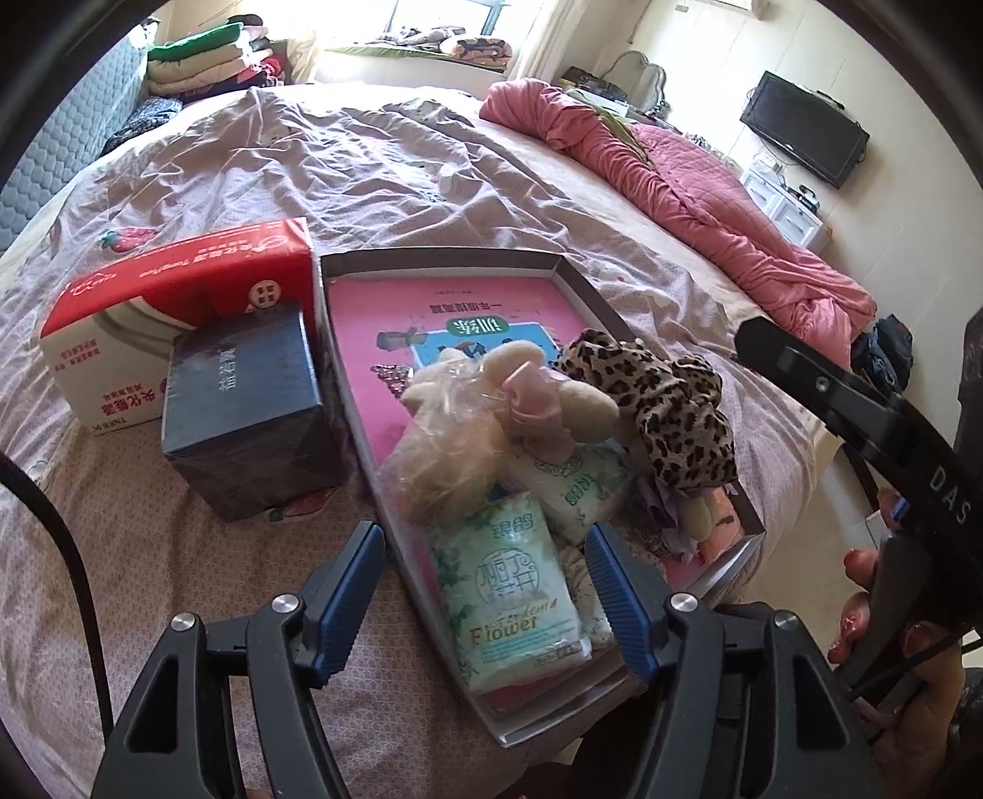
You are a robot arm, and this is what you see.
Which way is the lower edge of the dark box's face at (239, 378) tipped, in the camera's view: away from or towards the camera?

towards the camera

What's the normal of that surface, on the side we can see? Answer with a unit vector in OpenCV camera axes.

[0.21, -0.62, -0.76]

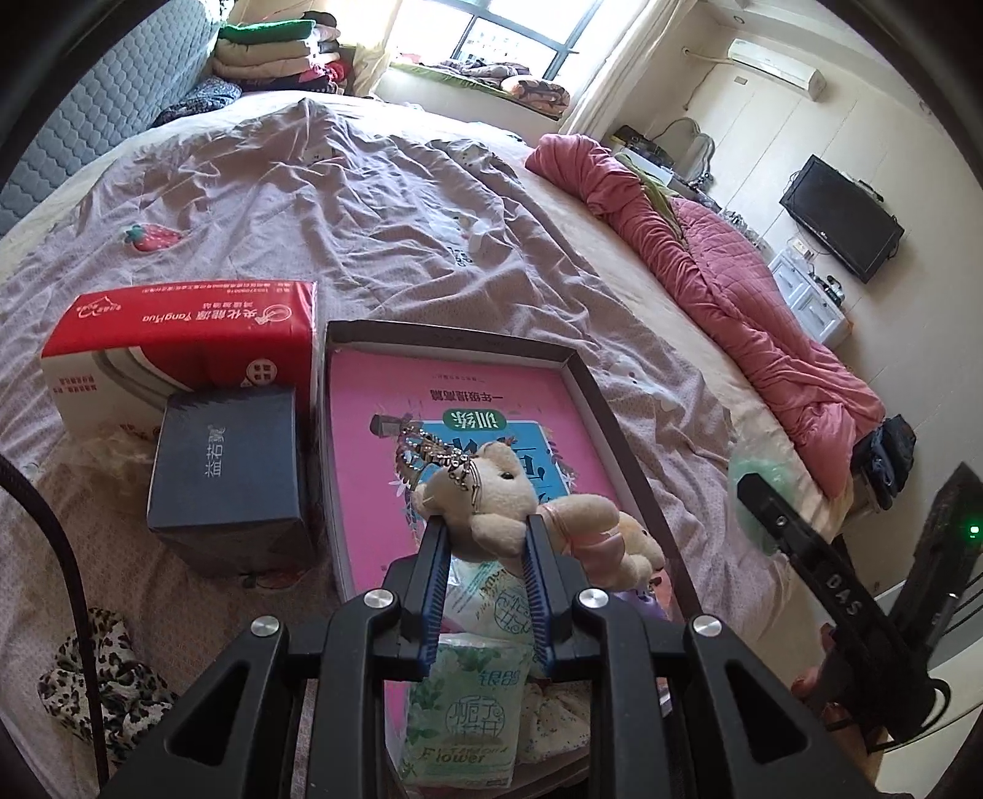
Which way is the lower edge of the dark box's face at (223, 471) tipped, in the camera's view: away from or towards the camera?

towards the camera

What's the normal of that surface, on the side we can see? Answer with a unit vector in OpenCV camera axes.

[0.32, -0.65, -0.69]

